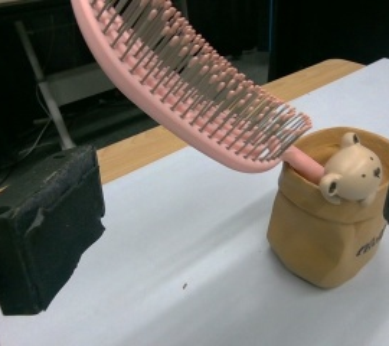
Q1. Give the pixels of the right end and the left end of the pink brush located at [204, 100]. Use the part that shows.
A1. [324, 174] and [65, 15]

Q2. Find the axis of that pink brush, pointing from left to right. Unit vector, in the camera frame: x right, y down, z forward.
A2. (0.80, 0.36, 0.48)

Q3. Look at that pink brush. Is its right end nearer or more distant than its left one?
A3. more distant

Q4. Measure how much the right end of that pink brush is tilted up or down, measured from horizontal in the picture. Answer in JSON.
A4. {"direction": "down", "degrees": 31}

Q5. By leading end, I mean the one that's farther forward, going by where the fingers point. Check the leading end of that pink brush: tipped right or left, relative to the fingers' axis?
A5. right

